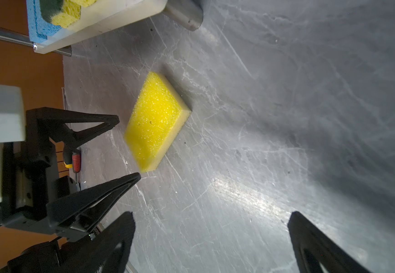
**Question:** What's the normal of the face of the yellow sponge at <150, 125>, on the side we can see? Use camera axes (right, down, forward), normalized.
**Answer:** [-0.63, 0.12, -0.77]

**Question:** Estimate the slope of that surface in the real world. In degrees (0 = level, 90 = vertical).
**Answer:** 2 degrees

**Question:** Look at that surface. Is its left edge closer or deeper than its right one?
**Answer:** deeper

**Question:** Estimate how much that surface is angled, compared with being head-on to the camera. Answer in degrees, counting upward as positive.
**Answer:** -7

